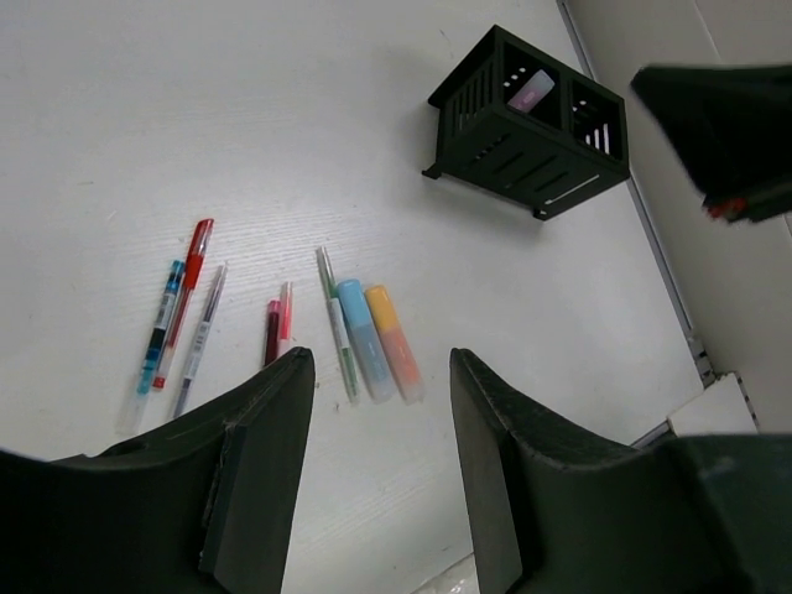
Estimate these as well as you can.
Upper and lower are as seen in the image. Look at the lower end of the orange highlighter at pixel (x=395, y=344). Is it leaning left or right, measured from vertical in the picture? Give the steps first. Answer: Ends: lower (x=418, y=401); upper (x=372, y=287)
Result: right
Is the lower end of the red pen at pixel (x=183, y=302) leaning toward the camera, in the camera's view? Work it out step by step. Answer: Ends: lower (x=158, y=389); upper (x=207, y=217)
Axis, upper to lower (right, down, forward): (-0.15, 0.94, -0.30)
Result: yes
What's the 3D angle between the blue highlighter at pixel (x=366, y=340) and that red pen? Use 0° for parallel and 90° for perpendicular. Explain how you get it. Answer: Ends: upper (x=346, y=280); lower (x=386, y=400)
Axis, lower to upper (right, down, forward): (-0.31, -0.95, -0.04)
Other ends: upper (x=207, y=217); lower (x=158, y=389)
Other axis, lower to upper: (0.15, -0.94, 0.30)
Result: 33 degrees
